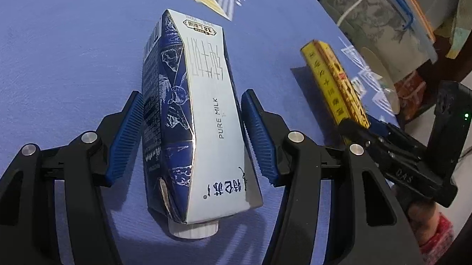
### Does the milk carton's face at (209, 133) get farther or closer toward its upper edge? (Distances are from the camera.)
farther

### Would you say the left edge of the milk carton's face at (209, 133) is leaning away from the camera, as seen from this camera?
no

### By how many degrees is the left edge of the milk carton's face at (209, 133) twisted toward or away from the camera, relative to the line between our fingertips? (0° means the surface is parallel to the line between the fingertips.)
26 degrees toward the camera

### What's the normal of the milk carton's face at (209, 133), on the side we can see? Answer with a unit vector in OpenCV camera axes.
[0.59, -0.26, -0.76]

